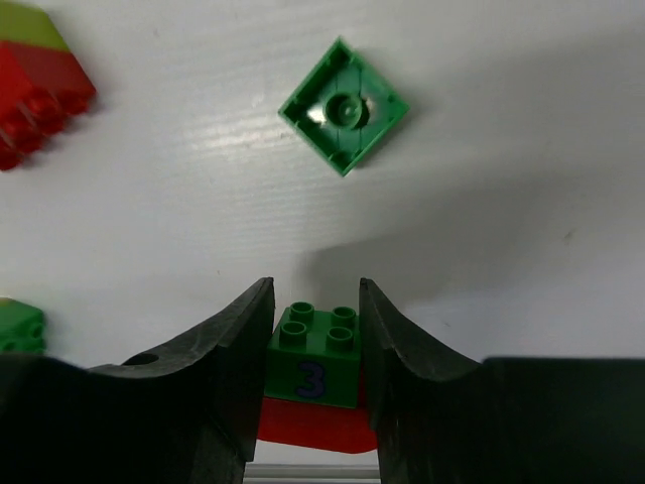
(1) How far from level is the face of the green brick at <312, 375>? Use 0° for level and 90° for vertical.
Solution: 9 deg
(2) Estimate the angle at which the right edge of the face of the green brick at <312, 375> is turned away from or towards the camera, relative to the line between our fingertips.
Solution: 2 deg towards the camera
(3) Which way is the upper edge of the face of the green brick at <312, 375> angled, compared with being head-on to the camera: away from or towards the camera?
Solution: towards the camera
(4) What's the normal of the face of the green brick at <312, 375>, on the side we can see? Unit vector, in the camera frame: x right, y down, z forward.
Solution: (-0.06, 0.32, -0.95)
